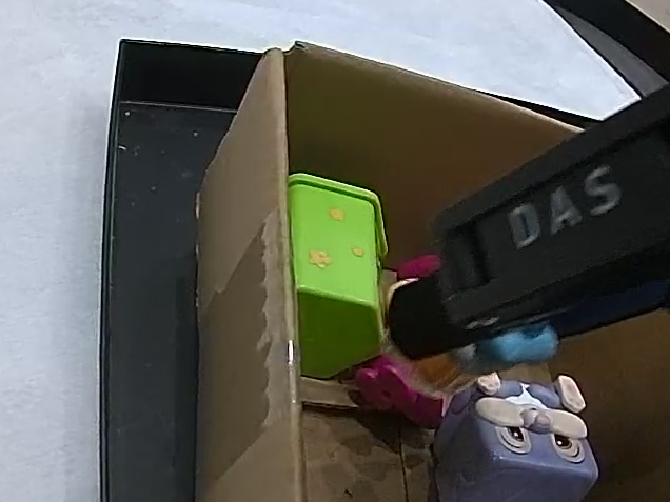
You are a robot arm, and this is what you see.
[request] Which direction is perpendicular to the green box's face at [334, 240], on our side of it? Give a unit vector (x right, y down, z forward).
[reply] (0.35, -0.60, -0.72)
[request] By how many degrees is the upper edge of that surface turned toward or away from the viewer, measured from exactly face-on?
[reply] 41° away
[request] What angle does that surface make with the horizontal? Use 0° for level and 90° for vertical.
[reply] 1°
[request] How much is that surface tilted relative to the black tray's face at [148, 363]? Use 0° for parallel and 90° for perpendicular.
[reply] 2°
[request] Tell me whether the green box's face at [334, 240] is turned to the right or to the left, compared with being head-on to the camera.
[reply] right
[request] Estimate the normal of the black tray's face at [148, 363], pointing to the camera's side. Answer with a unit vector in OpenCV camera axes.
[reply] (0.33, -0.62, -0.71)
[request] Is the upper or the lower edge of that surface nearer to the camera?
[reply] lower
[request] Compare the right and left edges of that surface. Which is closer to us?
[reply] left
